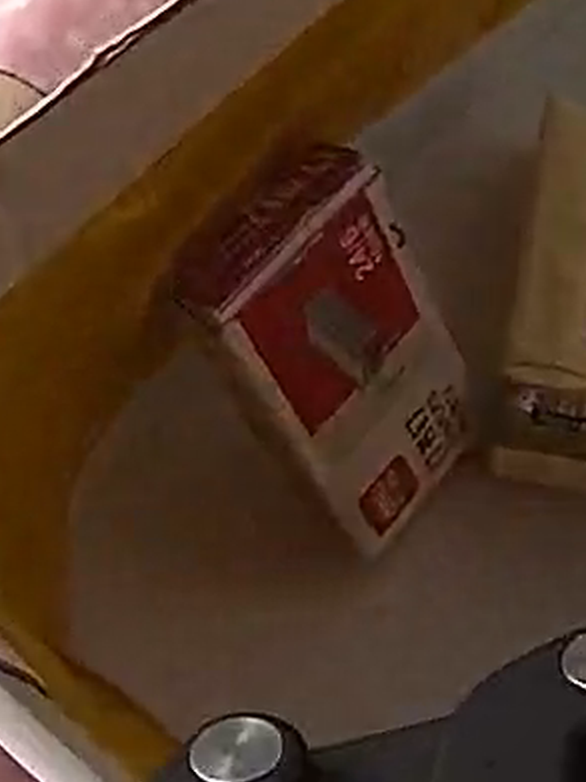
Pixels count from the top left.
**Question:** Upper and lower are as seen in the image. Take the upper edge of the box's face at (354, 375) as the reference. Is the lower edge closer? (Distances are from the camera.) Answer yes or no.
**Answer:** No.

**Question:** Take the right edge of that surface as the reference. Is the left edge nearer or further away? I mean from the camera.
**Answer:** Nearer.

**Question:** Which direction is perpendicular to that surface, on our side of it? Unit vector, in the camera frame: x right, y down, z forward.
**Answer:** x=0.64, y=0.42, z=-0.65

